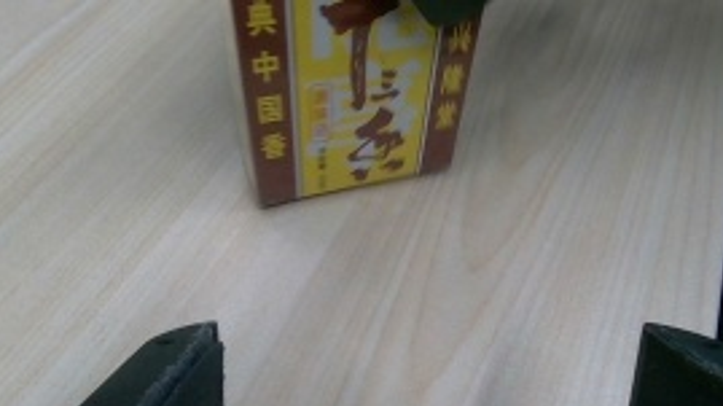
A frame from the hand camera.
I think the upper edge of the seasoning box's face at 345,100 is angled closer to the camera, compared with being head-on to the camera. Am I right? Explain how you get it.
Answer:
Normal (right, down, forward): [0.33, 0.68, -0.66]
Result: yes
